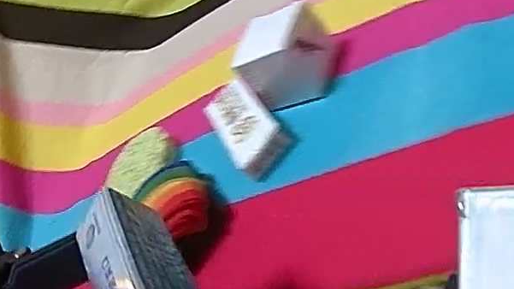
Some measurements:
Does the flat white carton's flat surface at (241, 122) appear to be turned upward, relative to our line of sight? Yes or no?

yes

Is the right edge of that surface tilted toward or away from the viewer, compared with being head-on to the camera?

toward the viewer

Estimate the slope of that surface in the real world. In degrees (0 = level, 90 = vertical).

2 deg

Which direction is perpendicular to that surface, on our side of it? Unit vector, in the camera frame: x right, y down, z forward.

x=-0.67, y=-0.51, z=-0.54

